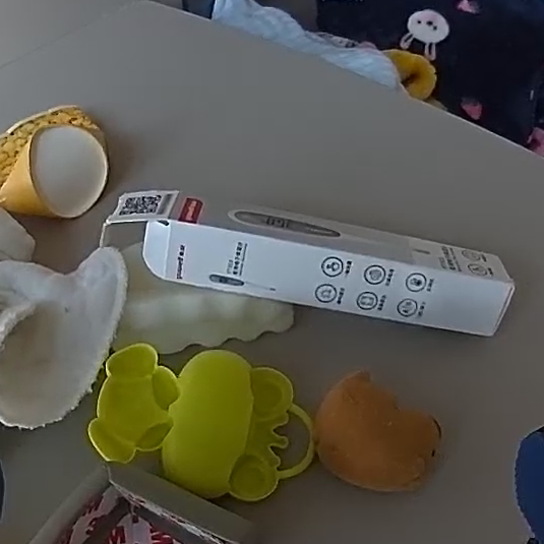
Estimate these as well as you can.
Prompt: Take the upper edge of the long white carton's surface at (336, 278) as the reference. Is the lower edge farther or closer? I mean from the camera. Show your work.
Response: Normal (right, down, forward): x=-0.03, y=0.44, z=-0.90
Result: farther

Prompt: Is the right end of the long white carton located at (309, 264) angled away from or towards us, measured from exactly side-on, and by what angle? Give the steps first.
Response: Ends: right (511, 303); left (107, 225)
Axis, left to right (right, down, forward): x=0.98, y=0.19, z=0.05
Result: 7° away

